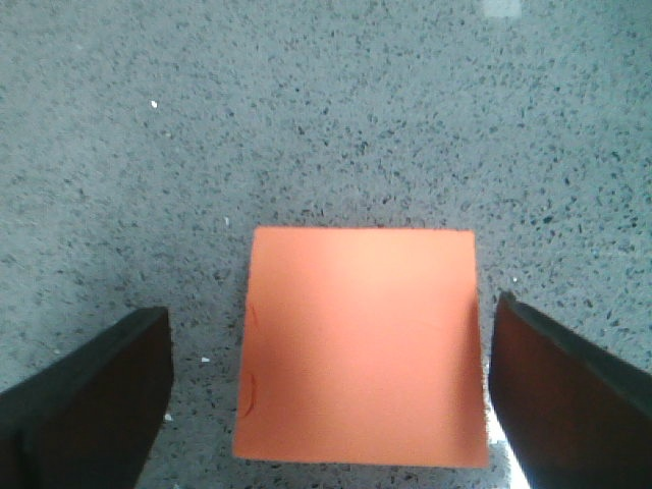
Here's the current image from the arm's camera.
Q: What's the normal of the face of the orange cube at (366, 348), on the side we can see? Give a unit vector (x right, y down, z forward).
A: [-0.07, -0.29, -0.96]
